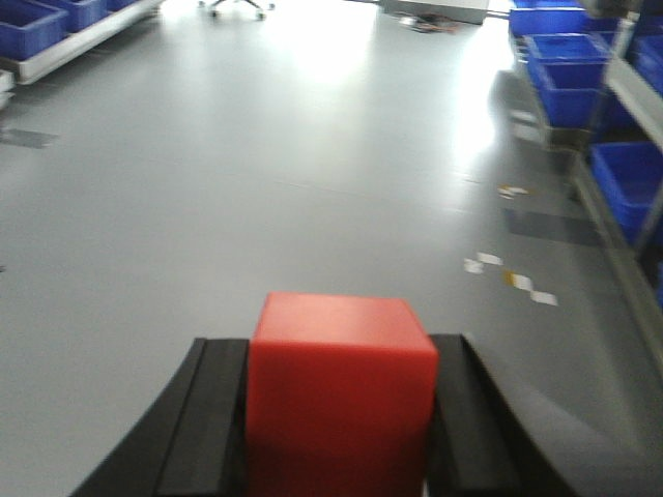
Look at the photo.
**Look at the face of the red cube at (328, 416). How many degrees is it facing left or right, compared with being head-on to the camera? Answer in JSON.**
{"direction": "right", "degrees": 1}

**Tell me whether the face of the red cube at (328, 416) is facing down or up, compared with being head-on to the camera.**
Down.

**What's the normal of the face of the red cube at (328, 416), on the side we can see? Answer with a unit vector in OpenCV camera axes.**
x=0.02, y=0.35, z=-0.94

